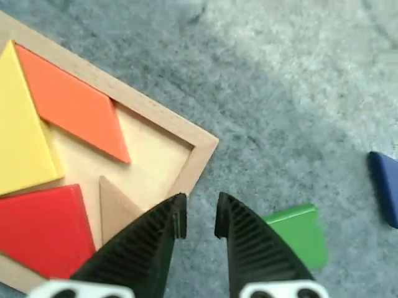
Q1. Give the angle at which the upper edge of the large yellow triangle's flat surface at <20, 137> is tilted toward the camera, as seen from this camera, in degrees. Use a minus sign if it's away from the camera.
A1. 4

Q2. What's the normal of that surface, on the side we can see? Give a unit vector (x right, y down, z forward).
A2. (0.08, 0.10, -0.99)

